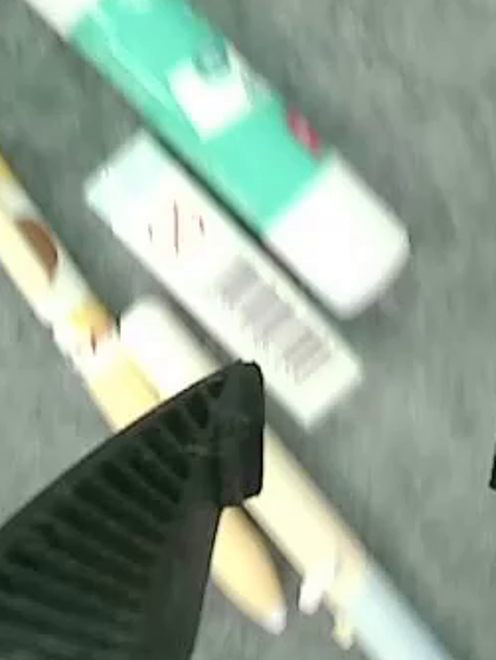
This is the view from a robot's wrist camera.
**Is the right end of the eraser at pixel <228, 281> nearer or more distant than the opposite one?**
More distant

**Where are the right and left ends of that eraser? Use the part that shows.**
<346, 396> and <107, 162>

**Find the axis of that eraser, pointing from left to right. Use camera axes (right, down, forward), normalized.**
(0.68, 0.66, 0.33)

